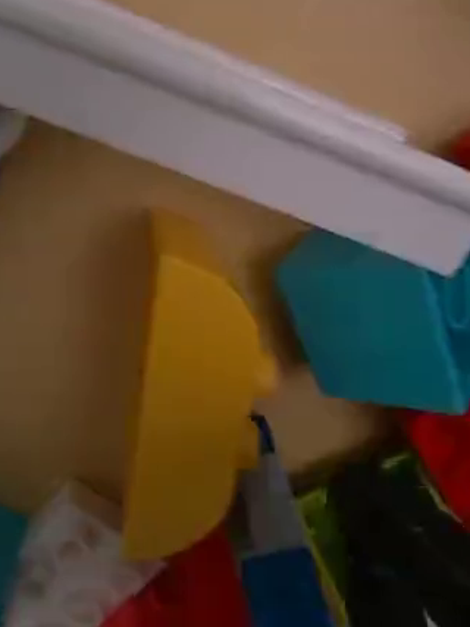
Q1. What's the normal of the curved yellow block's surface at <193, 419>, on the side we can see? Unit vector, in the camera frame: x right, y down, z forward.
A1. [0.15, 0.41, -0.90]

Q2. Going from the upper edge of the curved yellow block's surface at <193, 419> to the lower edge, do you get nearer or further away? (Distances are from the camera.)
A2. further away

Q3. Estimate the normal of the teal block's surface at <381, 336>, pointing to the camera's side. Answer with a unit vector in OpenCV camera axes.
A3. [-0.53, 0.52, -0.67]

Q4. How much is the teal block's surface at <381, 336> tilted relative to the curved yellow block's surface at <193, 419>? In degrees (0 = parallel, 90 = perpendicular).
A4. 43°

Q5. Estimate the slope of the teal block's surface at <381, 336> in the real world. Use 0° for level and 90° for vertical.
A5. 43°

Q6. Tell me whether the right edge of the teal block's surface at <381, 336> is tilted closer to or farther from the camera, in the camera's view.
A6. closer

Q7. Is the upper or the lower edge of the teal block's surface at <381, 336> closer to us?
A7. upper

